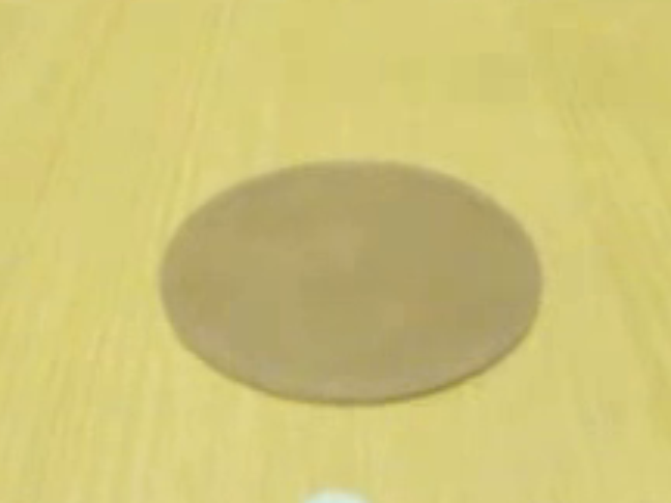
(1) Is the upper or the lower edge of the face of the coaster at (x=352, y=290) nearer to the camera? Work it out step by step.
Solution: Normal (right, down, forward): (0.01, -0.78, -0.63)
Result: the lower edge
